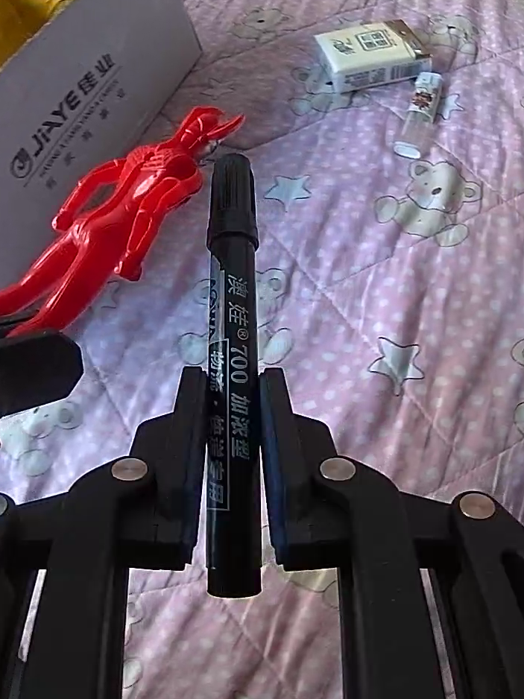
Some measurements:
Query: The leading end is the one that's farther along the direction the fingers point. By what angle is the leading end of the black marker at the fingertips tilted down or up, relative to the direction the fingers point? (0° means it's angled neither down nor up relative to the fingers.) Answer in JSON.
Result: {"direction": "up", "degrees": 44}
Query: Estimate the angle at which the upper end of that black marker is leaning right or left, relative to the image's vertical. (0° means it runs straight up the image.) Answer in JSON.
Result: {"direction": "none", "degrees": 0}
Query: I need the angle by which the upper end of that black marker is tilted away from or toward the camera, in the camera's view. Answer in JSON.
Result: {"direction": "away", "degrees": 22}
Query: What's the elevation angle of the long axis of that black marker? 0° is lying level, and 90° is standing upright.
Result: 1°
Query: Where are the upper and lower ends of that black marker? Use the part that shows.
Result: 233,153 and 232,598
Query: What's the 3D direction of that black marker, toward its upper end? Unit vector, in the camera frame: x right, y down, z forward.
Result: [-0.02, -0.94, 0.35]
